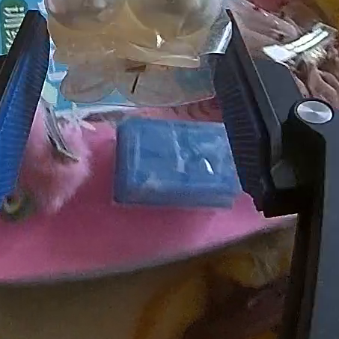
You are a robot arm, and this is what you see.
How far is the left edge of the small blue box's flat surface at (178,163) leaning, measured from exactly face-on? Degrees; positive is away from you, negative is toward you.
-18
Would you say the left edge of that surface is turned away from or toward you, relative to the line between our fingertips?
toward
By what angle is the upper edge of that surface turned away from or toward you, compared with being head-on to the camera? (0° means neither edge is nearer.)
away by 17 deg
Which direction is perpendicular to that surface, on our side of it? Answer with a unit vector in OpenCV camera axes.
(0.28, -0.27, -0.92)
